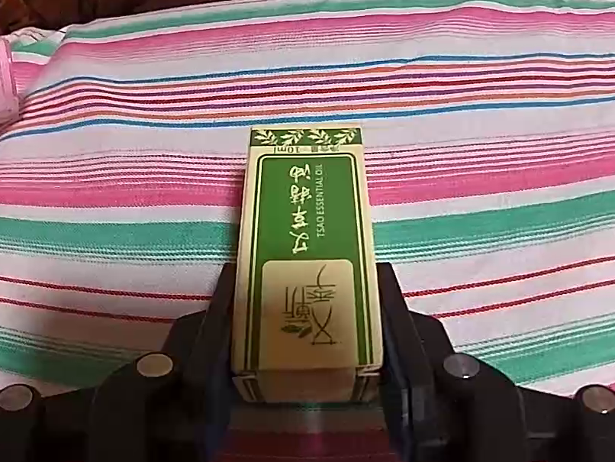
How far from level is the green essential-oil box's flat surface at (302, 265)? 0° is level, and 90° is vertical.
2 degrees

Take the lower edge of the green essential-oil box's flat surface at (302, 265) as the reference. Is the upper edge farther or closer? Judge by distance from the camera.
Farther

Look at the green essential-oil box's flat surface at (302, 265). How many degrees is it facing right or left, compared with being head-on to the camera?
3 degrees left

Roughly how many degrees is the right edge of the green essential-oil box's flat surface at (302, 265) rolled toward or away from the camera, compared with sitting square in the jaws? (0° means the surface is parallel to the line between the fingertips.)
3 degrees toward

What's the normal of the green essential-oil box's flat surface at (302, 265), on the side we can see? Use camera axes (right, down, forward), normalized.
x=-0.04, y=-0.54, z=-0.84

